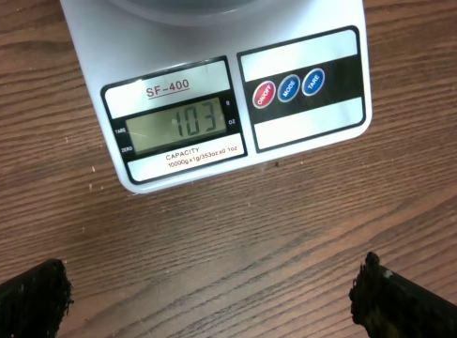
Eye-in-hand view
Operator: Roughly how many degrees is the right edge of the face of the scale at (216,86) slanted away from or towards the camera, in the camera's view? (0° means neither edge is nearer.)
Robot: 7° away
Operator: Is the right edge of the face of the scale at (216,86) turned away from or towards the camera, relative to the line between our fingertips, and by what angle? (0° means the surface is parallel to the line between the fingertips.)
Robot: 7° away
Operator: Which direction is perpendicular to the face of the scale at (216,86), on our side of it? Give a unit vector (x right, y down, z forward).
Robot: [0.16, 0.27, -0.95]
